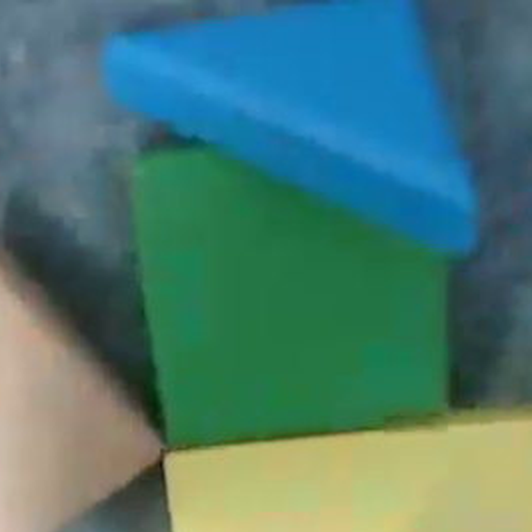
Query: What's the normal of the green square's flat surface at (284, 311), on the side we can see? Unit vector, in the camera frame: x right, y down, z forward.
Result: (0.05, 0.19, -0.98)
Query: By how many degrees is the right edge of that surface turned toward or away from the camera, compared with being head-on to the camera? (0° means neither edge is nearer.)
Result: 4° away from the camera.
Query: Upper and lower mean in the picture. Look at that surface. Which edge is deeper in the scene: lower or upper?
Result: The lower edge.
